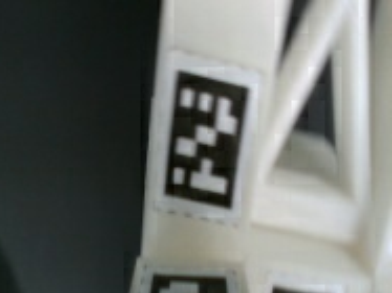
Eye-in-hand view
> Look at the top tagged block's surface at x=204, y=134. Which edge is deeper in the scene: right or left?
The right edge
